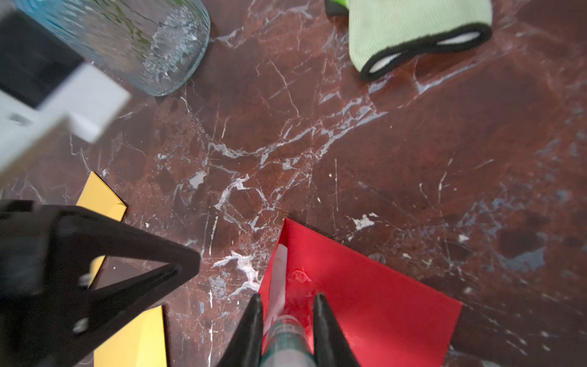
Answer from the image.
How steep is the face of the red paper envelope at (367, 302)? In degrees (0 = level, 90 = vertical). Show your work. Normal (right, down, forward): (-0.33, -0.24, -0.91)
Up: (-0.37, -0.21, -0.91)
Result: 3°
